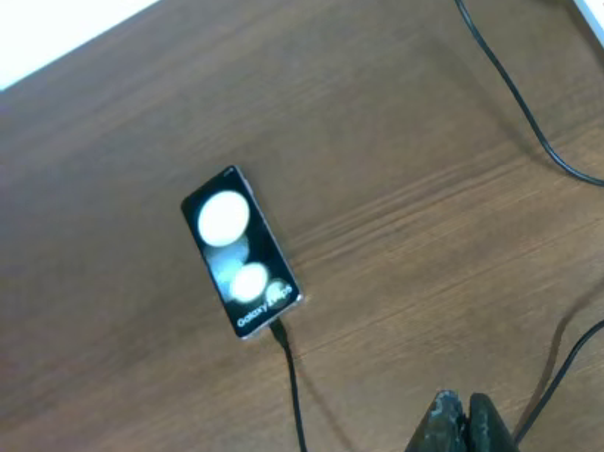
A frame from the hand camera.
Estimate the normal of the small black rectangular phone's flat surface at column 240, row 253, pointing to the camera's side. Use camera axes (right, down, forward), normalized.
(-0.52, -0.29, -0.80)
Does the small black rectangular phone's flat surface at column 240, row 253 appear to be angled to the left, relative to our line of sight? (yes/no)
Yes
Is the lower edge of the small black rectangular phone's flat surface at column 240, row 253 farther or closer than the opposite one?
Closer
